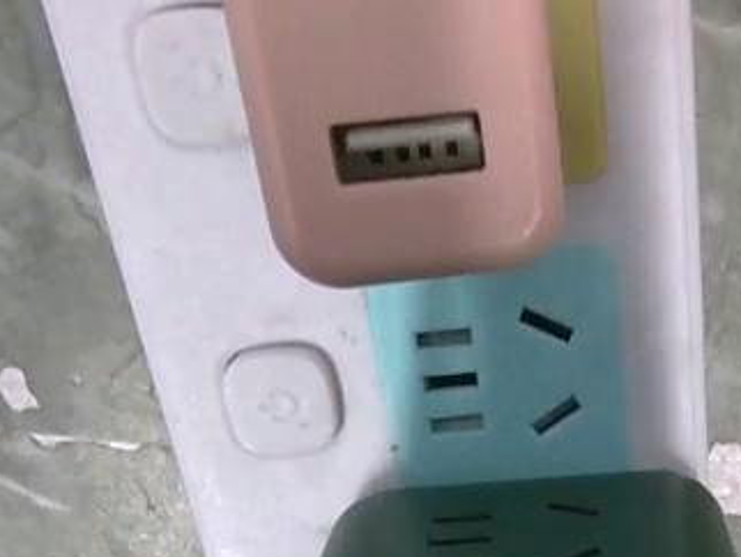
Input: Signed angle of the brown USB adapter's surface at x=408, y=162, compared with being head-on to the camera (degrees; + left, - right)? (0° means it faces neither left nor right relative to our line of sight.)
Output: 3
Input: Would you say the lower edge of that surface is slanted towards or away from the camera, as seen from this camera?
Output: Away from the camera.
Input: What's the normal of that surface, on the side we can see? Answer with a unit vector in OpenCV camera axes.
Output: [-0.08, 0.26, -0.96]
